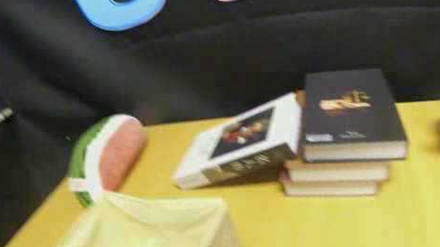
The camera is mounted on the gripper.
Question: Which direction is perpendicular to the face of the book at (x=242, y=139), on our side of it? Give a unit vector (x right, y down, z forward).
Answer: x=-0.58, y=-0.74, z=-0.33

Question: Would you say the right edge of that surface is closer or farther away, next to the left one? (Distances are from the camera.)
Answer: closer

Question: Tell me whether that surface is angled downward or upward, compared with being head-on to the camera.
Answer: up

